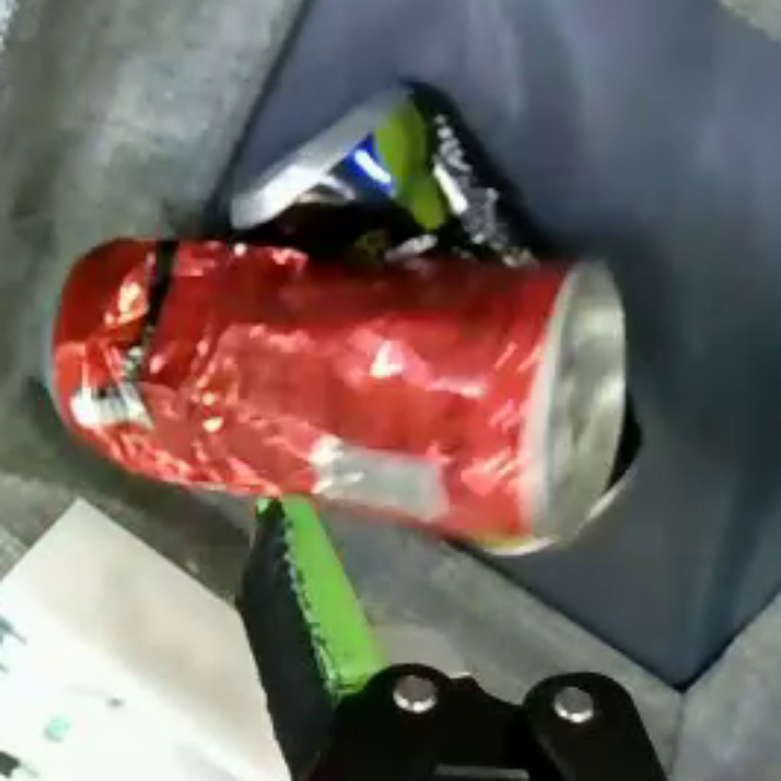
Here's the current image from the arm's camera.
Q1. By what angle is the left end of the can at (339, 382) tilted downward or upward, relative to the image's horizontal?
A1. 6° upward

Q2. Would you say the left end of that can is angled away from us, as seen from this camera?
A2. yes

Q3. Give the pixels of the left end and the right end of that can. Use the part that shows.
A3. (52, 352) and (624, 410)

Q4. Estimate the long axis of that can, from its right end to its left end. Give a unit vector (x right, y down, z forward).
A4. [-0.98, -0.10, 0.20]

